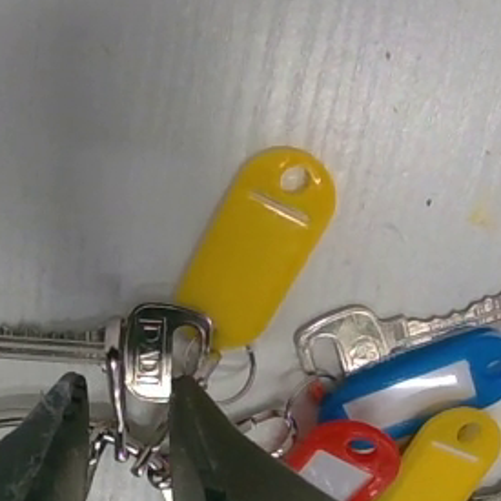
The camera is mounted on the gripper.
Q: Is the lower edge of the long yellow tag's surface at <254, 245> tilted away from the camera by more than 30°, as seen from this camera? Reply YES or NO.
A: NO
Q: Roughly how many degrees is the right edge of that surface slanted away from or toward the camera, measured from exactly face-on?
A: away by 5°
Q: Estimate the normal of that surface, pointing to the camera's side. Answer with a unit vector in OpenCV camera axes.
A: (0.08, 0.31, -0.95)
